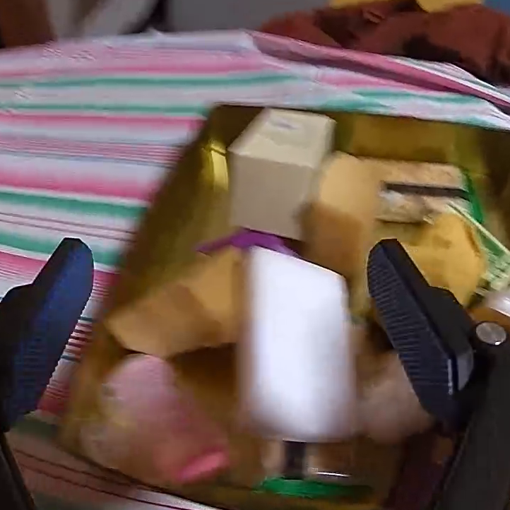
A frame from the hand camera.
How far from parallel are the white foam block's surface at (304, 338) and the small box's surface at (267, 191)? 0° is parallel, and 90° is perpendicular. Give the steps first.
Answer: Normal (right, down, forward): [0.40, -0.58, -0.71]
Other normal: [-0.30, 0.54, -0.79]
Result: 82°.
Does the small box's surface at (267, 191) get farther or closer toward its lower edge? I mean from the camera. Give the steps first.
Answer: Normal (right, down, forward): [-0.30, 0.54, -0.79]
Result: Farther.
